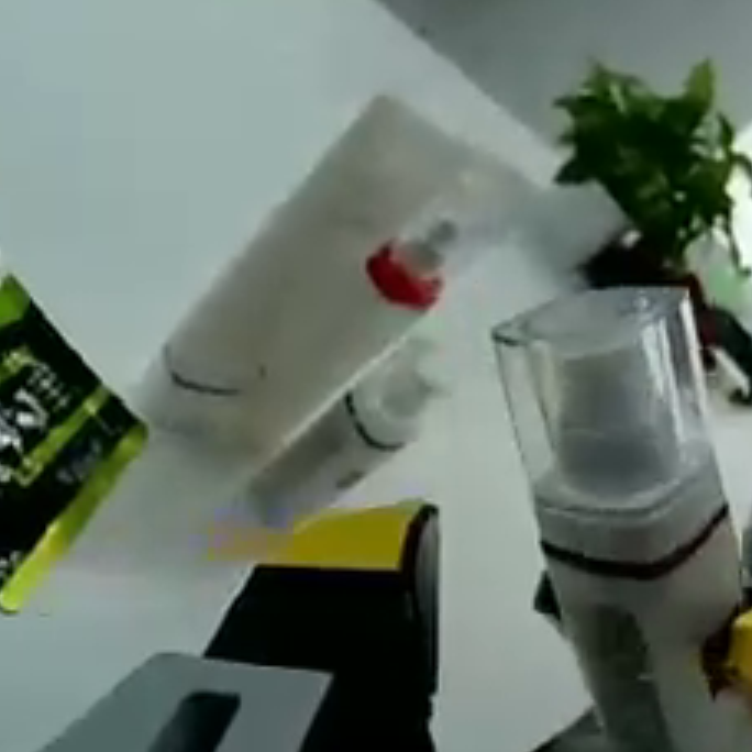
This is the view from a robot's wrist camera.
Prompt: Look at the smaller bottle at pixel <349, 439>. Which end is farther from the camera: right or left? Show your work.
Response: Ends: right <441, 357>; left <258, 521>
Axis, left to right (right, down, forward): x=0.66, y=-0.60, z=-0.45
Result: left

